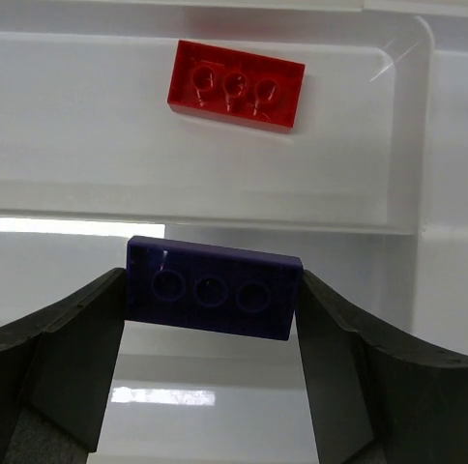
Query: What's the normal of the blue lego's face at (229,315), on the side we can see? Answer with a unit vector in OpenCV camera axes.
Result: [-0.03, 0.26, -0.97]
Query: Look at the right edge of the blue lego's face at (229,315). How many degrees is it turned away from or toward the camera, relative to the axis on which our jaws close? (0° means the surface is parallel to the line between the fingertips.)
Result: 2 degrees toward
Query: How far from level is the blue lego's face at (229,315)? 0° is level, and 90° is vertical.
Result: 11 degrees
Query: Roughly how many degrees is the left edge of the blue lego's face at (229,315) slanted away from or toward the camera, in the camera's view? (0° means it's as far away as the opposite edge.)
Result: 3 degrees away
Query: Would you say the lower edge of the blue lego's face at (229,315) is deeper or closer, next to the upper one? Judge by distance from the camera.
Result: deeper
